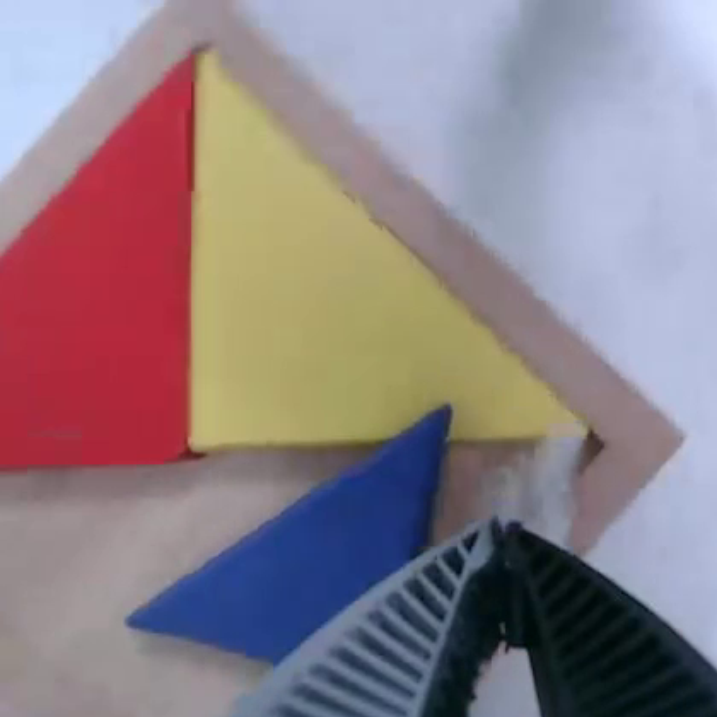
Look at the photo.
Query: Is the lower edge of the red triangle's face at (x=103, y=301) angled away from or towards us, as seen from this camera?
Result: towards us
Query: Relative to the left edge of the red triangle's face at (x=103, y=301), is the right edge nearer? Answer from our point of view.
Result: yep
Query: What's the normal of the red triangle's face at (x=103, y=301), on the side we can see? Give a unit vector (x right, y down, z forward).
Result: [-0.30, -0.11, -0.95]
